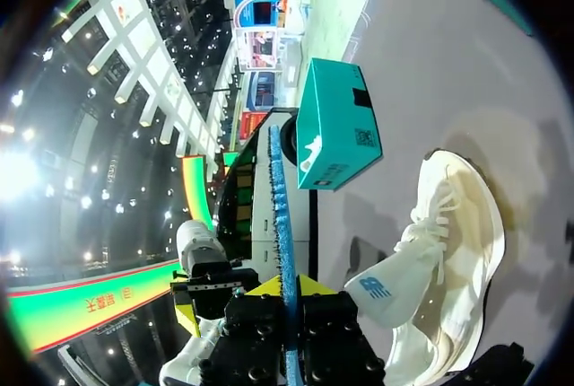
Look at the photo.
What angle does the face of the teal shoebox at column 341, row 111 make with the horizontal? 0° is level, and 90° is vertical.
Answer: 90 deg
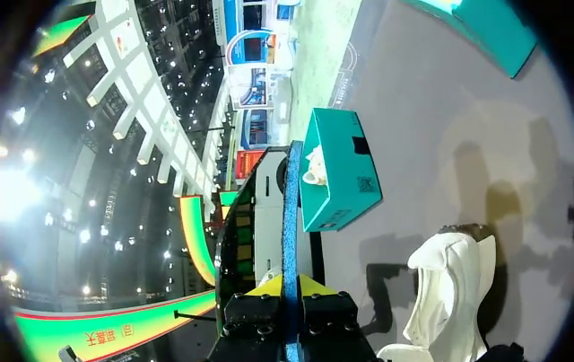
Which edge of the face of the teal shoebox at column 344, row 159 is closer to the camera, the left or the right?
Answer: left
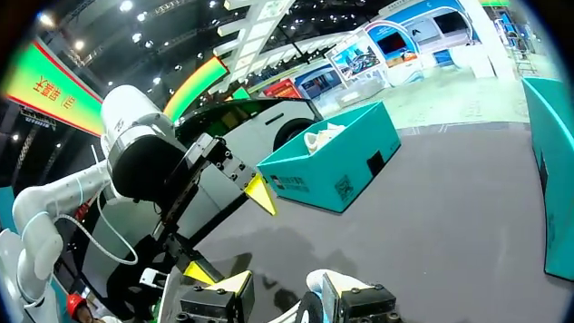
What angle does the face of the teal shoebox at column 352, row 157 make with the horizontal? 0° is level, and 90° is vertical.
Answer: 89 deg
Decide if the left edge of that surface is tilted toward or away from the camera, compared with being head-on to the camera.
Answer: toward
